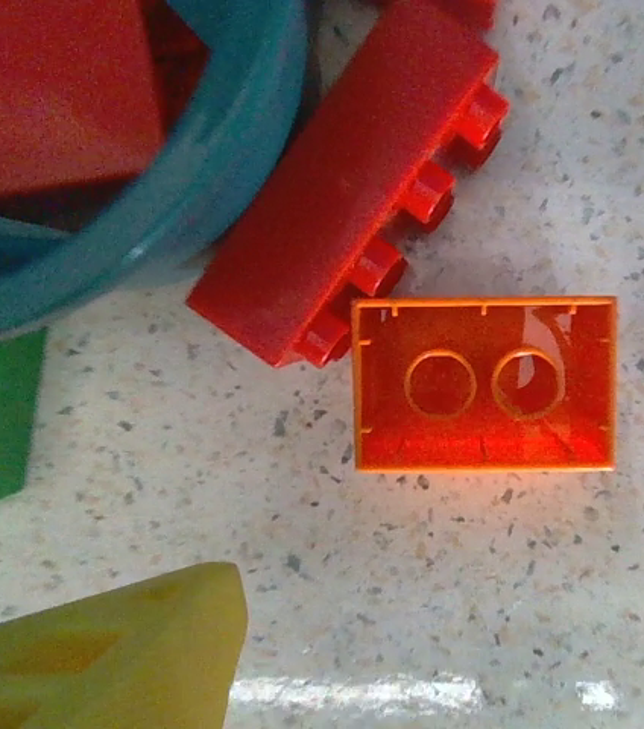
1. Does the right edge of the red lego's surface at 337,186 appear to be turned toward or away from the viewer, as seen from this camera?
toward the viewer
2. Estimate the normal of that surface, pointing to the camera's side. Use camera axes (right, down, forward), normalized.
x=-0.20, y=0.09, z=-0.98
